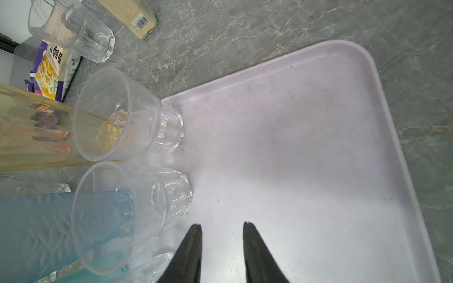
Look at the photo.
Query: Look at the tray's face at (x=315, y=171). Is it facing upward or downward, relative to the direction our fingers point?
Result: Up.
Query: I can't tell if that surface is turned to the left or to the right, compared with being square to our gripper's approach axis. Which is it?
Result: Left.
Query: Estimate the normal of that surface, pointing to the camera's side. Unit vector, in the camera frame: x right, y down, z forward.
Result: (-0.36, -0.12, -0.93)
